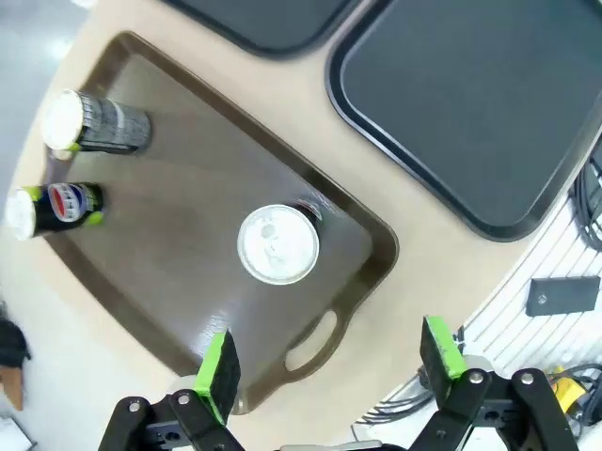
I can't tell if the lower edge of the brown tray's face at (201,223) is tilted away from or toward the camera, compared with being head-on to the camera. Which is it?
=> away from the camera
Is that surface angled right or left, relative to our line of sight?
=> left
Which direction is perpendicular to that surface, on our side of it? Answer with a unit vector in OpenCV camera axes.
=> x=-0.16, y=0.18, z=-0.97
